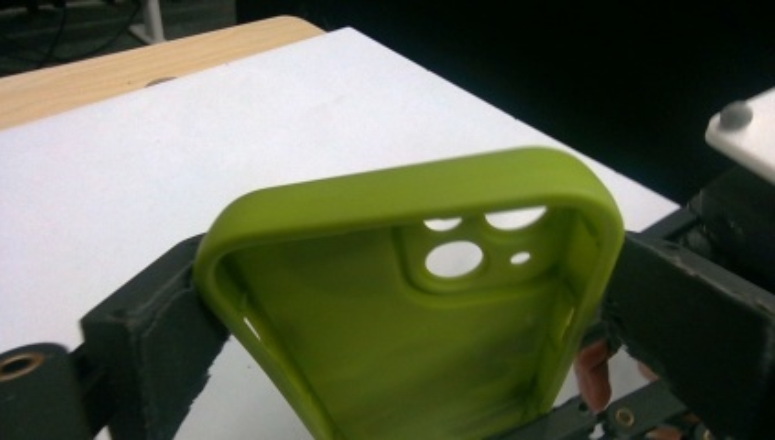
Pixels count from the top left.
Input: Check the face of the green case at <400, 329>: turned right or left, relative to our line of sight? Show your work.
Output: Normal (right, down, forward): (0.13, 0.58, -0.80)
Result: right
